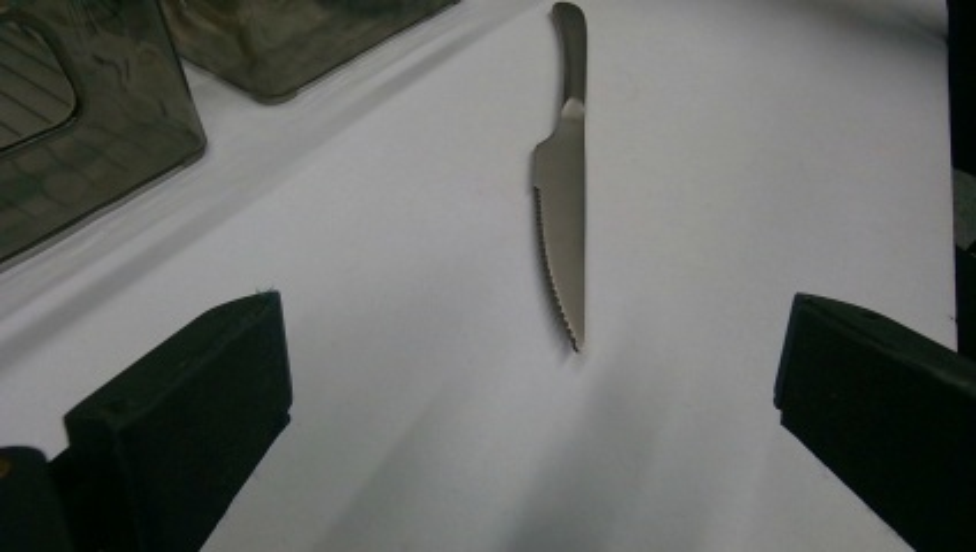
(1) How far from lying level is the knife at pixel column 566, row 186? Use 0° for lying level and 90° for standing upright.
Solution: 0°.
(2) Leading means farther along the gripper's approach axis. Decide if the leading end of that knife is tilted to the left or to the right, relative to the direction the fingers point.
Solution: Right.
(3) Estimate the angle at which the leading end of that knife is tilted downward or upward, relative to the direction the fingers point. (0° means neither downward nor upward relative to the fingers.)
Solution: 35° up.
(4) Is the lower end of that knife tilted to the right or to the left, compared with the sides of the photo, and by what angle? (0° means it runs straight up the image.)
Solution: 3° left.
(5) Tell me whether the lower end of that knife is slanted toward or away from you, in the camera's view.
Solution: Toward.
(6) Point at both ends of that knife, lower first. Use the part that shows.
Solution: column 557, row 349 and column 576, row 2
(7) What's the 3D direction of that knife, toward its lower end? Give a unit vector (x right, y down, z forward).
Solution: [-0.13, 0.79, -0.60]
